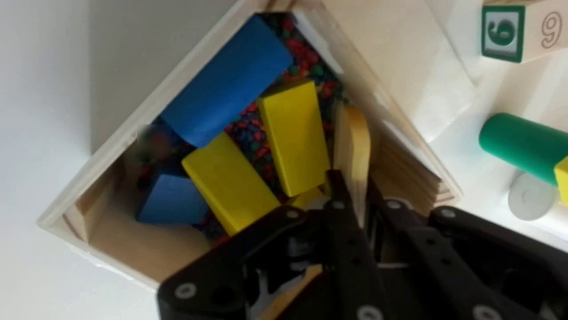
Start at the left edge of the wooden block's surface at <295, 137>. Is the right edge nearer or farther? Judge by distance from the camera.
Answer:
farther
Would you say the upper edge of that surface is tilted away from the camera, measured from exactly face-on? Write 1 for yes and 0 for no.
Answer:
0
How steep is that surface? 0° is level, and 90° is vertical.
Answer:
6 deg
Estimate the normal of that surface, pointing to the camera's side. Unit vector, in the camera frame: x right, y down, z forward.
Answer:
(0.25, 0.33, -0.91)
